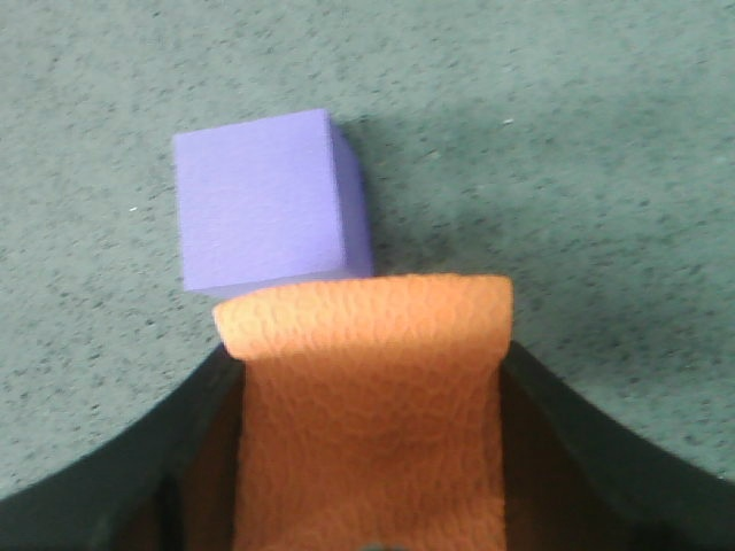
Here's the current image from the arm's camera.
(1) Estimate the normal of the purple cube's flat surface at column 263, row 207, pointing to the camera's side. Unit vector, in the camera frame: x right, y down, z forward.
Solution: x=-0.20, y=-0.14, z=-0.97
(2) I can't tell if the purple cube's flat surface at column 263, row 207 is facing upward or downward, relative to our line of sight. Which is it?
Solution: up
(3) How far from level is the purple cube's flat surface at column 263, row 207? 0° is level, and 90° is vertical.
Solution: 0 degrees
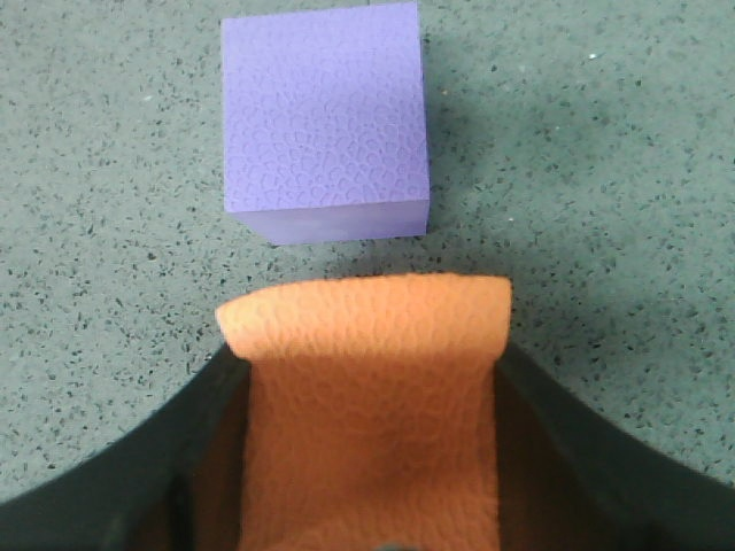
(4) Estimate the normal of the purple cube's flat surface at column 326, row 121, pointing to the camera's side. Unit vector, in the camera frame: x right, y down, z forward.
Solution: x=-0.09, y=-0.10, z=-0.99
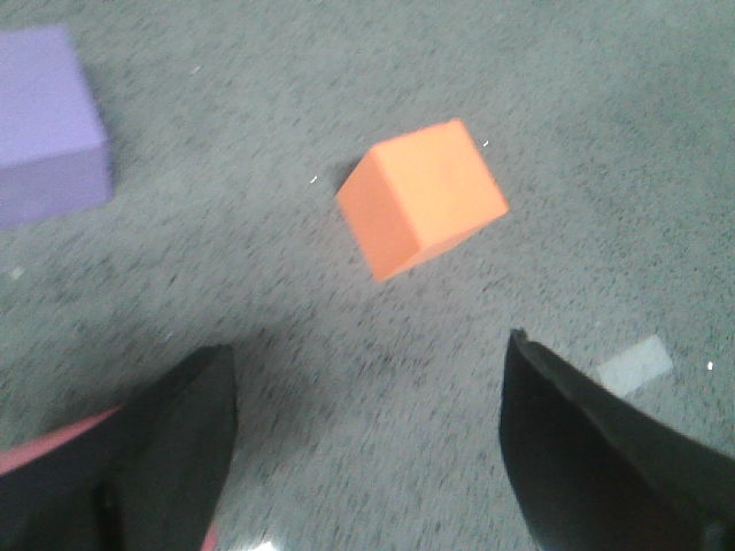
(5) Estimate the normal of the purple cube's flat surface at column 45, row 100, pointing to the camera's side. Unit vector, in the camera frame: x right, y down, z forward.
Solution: x=0.35, y=-0.29, z=-0.89
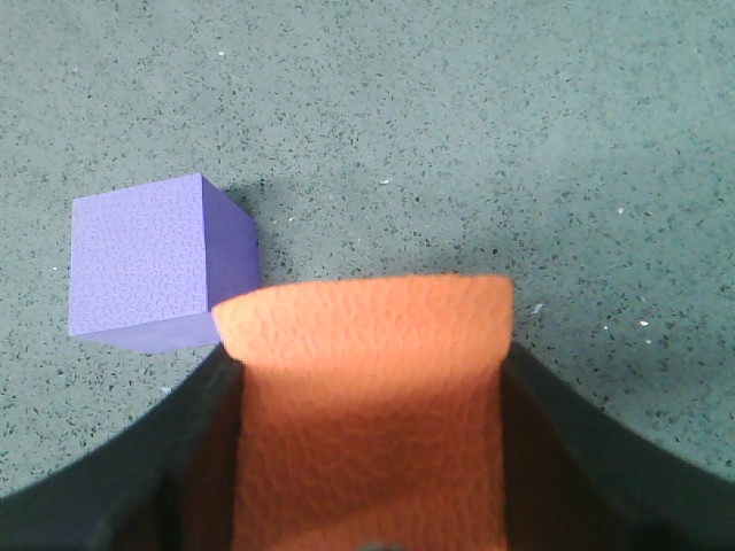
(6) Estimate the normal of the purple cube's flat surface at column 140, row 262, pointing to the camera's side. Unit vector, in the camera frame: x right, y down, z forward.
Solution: x=-0.21, y=-0.24, z=-0.95
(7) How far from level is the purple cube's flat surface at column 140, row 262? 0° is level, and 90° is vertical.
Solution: 1 degree
